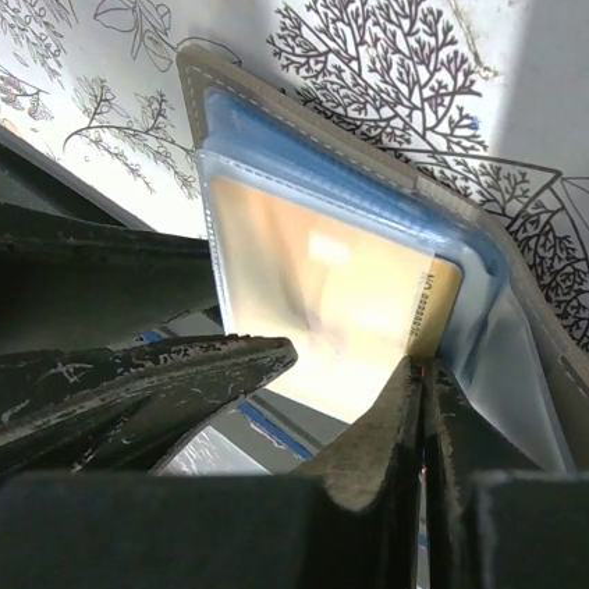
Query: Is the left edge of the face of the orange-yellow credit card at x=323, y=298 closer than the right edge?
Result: No.
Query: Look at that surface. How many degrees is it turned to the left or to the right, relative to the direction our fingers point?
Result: 24° to the left.
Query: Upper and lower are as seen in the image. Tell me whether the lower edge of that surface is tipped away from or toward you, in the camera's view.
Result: Away from me.
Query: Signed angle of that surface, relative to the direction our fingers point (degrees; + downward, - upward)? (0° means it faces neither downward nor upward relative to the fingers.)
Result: -6
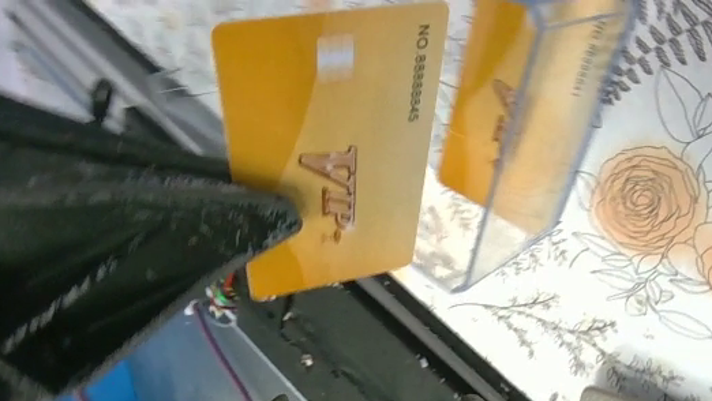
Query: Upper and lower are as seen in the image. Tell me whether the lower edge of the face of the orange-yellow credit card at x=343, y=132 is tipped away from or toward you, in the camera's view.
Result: Away from me.
